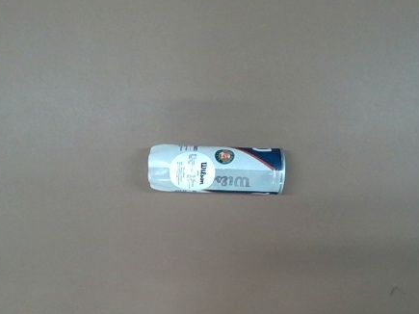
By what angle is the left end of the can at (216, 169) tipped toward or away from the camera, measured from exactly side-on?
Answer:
Toward the camera by 3°.
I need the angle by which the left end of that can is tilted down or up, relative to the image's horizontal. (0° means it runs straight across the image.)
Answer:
Up by 1°.
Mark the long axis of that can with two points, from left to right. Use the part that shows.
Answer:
(148, 168) and (285, 171)
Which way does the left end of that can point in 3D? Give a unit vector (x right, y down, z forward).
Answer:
x=-1.00, y=-0.02, z=-0.03
